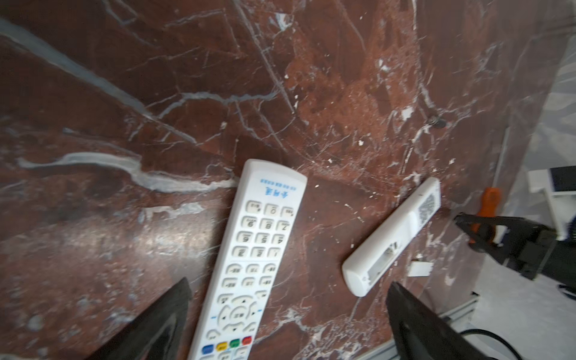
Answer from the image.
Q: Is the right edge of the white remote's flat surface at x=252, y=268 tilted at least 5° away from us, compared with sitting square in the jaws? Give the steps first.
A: Normal (right, down, forward): [0.50, 0.29, -0.82]
Line between the fingertips: [1.00, 0.00, 0.02]
Result: yes
